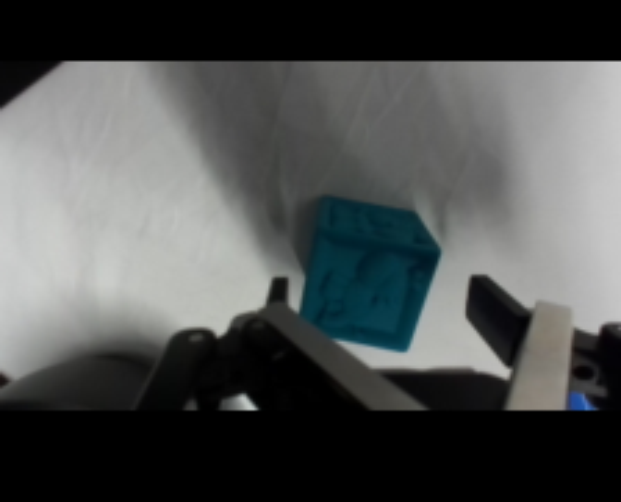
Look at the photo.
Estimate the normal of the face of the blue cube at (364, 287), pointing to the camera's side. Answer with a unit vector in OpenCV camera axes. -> [-0.09, 0.37, -0.92]
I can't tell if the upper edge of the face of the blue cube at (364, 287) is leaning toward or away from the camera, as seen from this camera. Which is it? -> toward the camera
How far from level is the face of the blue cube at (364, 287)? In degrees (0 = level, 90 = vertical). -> 1 degree
